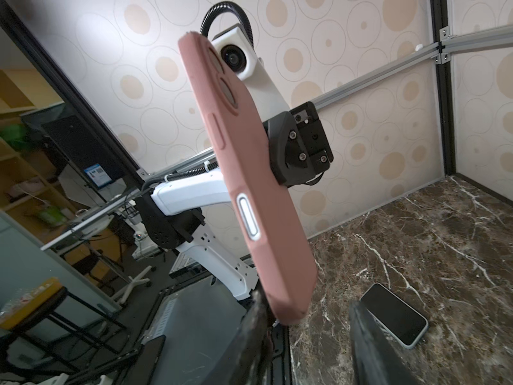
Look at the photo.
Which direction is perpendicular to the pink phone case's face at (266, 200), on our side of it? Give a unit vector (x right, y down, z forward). [0.84, -0.40, -0.36]
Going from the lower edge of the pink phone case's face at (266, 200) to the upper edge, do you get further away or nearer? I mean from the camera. further away
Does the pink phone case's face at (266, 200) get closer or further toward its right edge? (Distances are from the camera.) further
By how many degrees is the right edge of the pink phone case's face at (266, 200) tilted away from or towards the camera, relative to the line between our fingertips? 65 degrees away
